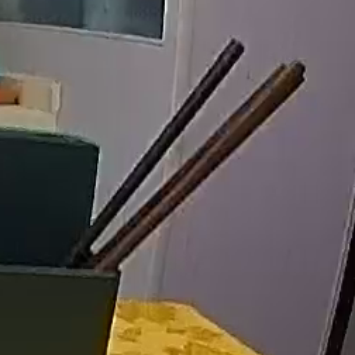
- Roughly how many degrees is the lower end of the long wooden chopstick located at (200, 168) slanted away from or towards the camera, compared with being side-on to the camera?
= 6 degrees towards
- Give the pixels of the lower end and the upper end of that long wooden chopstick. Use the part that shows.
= (95, 272) and (302, 64)
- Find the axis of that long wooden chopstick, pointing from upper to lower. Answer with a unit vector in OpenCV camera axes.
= [-0.71, 0.70, -0.07]
